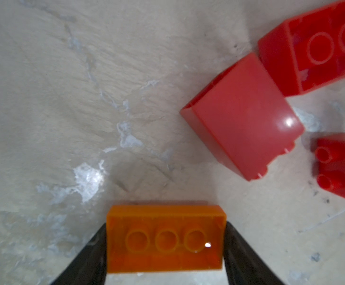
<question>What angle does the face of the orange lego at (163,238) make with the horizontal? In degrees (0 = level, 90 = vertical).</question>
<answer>5°</answer>
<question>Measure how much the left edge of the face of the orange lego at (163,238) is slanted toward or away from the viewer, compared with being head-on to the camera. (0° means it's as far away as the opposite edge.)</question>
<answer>6° toward</answer>
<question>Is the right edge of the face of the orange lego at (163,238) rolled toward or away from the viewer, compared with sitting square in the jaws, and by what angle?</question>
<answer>5° away</answer>
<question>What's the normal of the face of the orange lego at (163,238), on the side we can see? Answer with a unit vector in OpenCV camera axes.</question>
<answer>(0.14, 0.06, -0.99)</answer>
